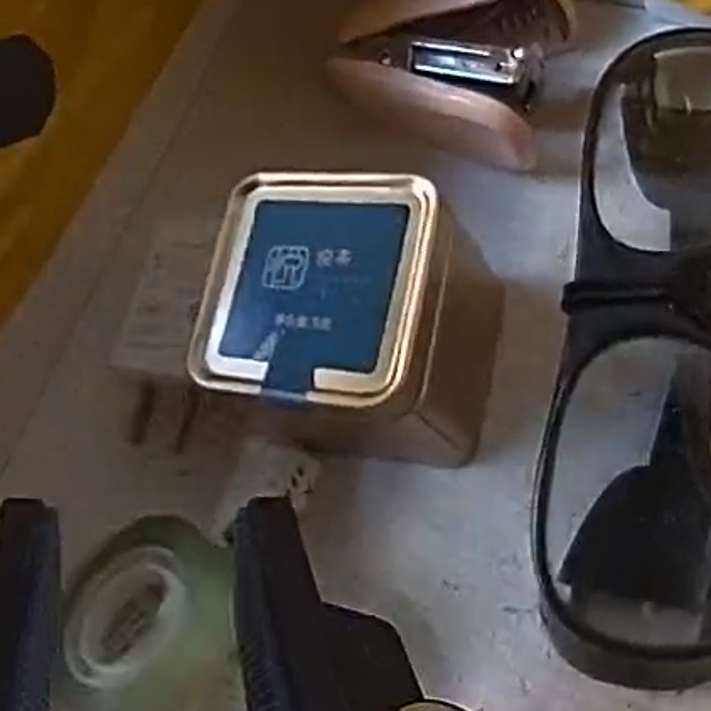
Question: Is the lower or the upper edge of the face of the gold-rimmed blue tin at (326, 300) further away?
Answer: upper

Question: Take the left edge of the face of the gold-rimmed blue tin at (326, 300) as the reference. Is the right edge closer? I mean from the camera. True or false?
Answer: true

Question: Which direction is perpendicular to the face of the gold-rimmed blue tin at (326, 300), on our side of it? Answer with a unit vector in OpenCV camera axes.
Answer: x=-0.36, y=-0.29, z=-0.89

